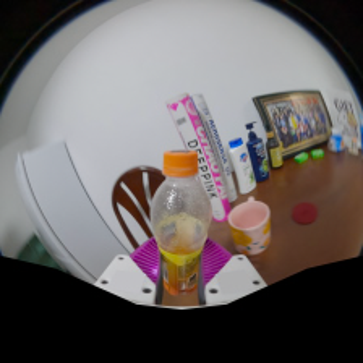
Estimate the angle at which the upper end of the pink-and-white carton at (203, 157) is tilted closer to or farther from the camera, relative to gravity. 1° closer
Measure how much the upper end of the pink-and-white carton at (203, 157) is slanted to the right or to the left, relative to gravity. 0°
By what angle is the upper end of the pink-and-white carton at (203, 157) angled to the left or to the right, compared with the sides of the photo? 23° left
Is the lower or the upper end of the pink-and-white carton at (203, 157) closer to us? Upper
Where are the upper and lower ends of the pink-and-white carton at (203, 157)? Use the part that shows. (176, 96) and (227, 219)
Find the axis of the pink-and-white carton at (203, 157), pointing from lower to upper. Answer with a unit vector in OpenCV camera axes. x=-0.41, y=-0.85, z=-0.32
